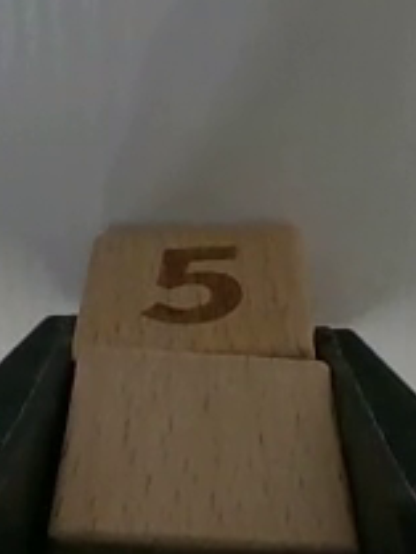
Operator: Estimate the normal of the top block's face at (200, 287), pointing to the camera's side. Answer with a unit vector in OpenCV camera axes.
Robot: [-0.04, -0.81, -0.58]
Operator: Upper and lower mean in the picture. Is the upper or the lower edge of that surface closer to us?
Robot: The lower edge
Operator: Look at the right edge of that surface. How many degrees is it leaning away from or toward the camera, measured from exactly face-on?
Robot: 4° toward the camera
